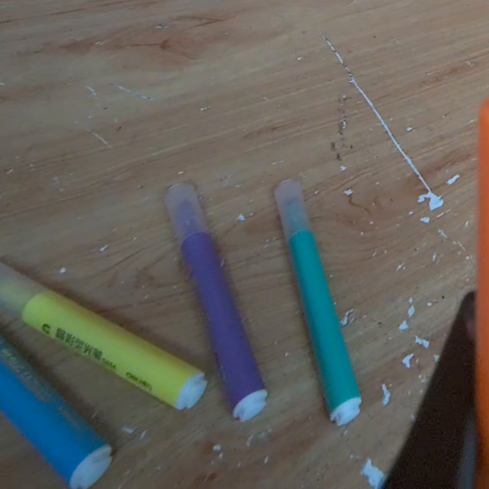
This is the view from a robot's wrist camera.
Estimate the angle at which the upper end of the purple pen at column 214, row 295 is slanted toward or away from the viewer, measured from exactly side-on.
29 degrees away

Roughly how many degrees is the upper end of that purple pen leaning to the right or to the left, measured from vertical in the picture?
18 degrees left

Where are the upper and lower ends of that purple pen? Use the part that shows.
column 177, row 183 and column 254, row 416

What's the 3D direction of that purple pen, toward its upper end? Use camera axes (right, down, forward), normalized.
[-0.36, -0.78, 0.51]

